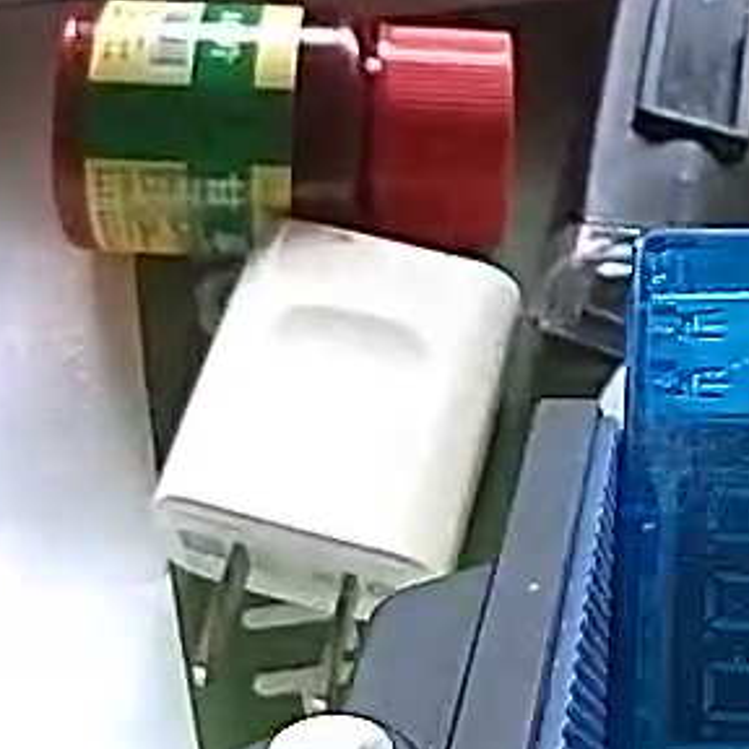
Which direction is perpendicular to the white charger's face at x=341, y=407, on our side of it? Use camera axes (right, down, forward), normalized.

x=-0.01, y=-0.51, z=-0.86

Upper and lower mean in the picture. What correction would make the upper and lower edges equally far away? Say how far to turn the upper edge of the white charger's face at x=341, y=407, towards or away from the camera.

turn it 29 degrees towards the camera

